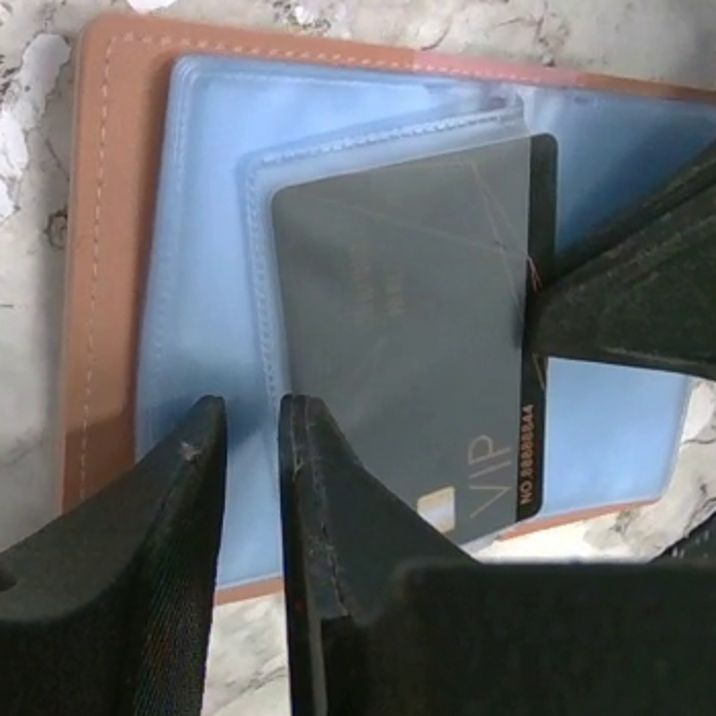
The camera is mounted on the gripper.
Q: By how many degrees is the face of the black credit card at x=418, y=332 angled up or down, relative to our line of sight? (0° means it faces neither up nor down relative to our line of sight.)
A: 18° down
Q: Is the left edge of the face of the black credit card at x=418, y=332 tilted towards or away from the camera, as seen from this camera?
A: Towards the camera
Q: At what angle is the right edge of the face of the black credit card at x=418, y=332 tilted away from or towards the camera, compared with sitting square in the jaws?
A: 25° away from the camera
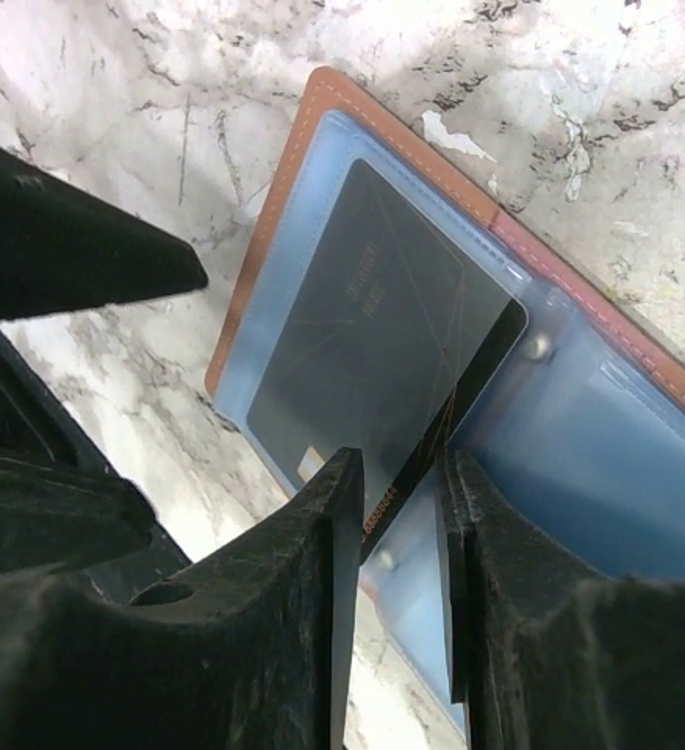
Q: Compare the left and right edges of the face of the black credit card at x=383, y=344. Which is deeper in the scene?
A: The left edge
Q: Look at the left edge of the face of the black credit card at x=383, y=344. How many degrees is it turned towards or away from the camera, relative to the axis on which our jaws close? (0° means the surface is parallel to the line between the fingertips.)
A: 40° away from the camera
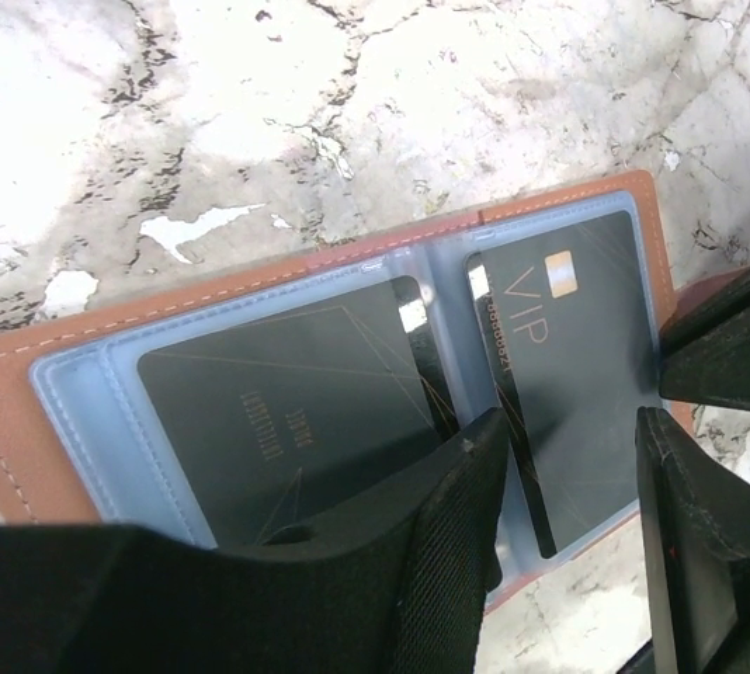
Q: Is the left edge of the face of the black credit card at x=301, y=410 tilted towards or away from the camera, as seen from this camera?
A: Towards the camera
